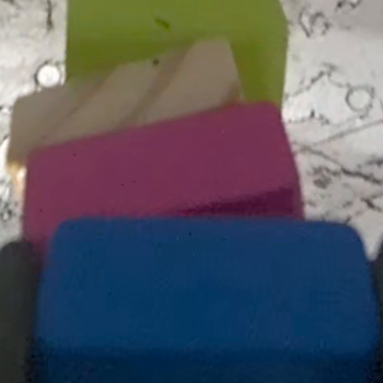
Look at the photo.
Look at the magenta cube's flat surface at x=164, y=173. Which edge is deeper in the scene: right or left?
Left.
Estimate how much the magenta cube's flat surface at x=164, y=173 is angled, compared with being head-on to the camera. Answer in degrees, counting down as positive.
-45
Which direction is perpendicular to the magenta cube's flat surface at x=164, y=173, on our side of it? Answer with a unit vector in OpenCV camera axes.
(-0.14, -0.69, -0.71)
